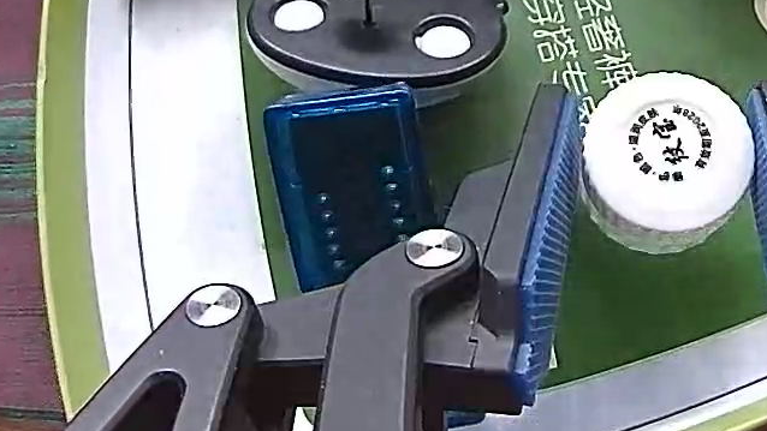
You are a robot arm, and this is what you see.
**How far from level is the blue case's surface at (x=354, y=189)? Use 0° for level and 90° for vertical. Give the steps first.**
Normal (right, down, forward): x=0.16, y=0.27, z=-0.95
Up: x=-0.12, y=-0.23, z=-0.96
Result: 34°

